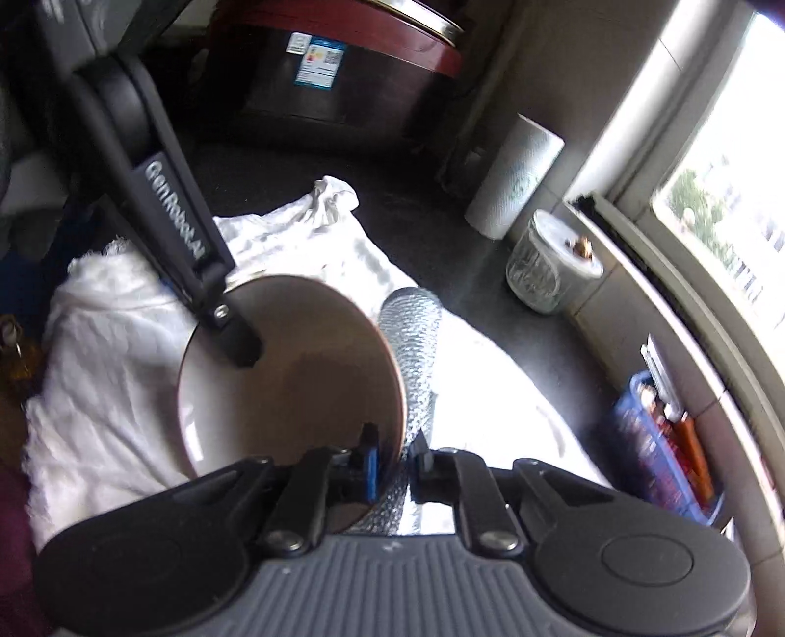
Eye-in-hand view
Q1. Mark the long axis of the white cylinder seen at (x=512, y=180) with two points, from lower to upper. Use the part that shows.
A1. (x=480, y=232) and (x=544, y=128)

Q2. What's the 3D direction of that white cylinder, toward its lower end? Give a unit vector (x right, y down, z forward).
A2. [-0.38, 0.69, 0.62]

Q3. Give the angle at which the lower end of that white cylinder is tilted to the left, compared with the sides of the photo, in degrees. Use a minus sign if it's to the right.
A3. 32

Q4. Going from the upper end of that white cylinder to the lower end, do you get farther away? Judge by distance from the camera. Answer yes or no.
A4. Yes

